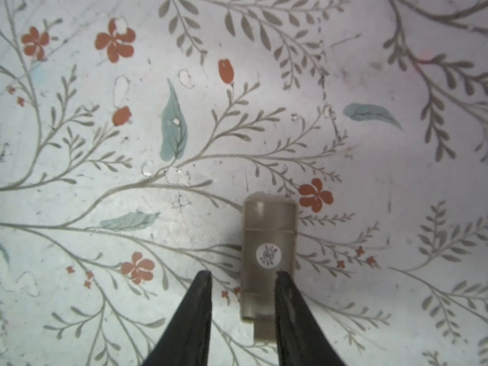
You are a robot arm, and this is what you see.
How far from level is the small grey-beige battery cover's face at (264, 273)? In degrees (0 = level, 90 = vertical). 8 deg
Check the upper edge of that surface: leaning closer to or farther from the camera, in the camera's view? closer
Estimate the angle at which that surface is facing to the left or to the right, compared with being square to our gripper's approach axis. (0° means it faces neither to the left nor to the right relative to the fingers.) right by 2 deg
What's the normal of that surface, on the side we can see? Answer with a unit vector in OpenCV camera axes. [0.05, 0.17, -0.98]
